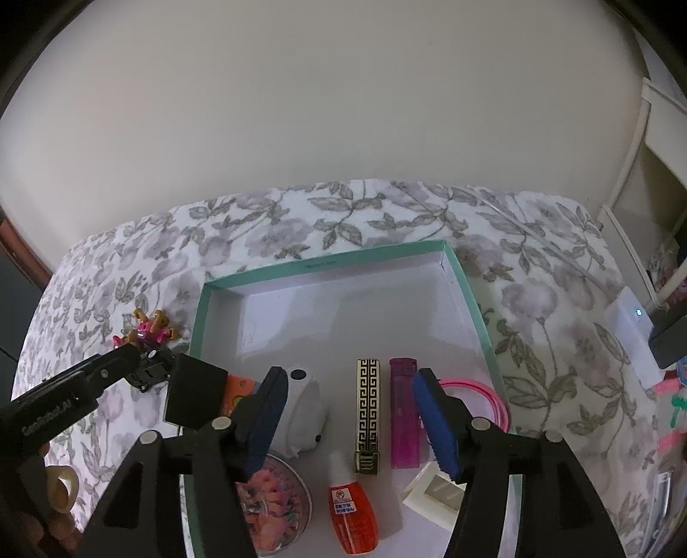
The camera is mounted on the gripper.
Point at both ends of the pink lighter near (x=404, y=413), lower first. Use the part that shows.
(x=407, y=468) and (x=399, y=357)
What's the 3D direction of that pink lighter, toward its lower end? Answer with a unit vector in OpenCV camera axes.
x=0.02, y=0.81, z=-0.59
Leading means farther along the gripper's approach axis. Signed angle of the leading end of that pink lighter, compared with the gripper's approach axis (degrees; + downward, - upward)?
-44
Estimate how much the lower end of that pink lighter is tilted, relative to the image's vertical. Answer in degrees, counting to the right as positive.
5
